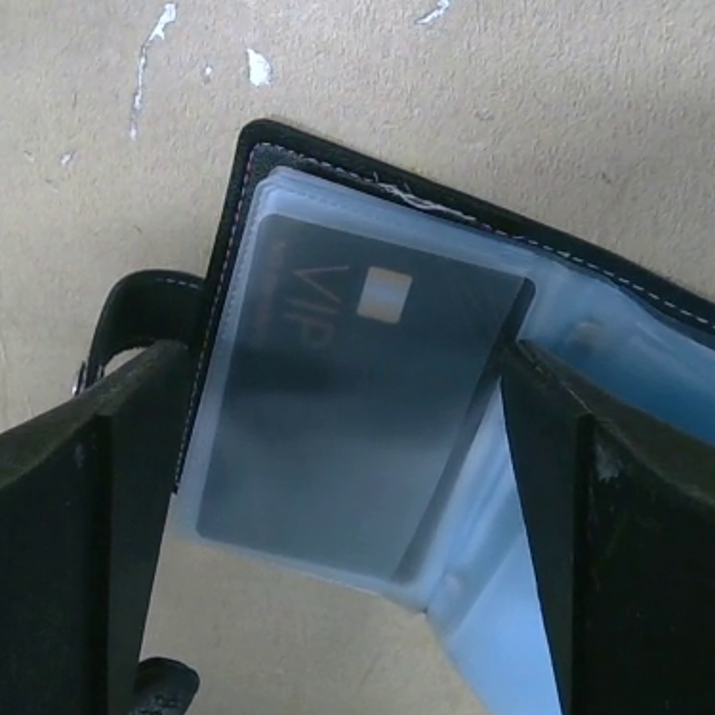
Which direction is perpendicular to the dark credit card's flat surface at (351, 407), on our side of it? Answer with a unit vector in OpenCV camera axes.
x=-0.12, y=0.52, z=-0.84
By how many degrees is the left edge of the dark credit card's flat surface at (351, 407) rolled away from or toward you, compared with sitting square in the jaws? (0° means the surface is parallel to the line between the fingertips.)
away by 7°
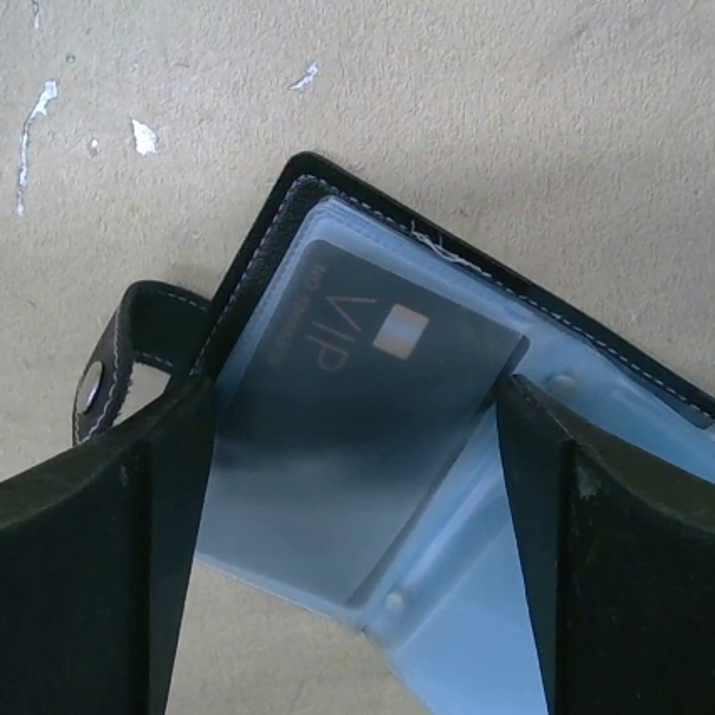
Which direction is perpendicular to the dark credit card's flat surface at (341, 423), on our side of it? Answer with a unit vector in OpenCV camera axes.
x=-0.03, y=0.43, z=-0.90
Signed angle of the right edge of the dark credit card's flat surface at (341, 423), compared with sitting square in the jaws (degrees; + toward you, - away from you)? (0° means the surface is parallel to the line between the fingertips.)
1
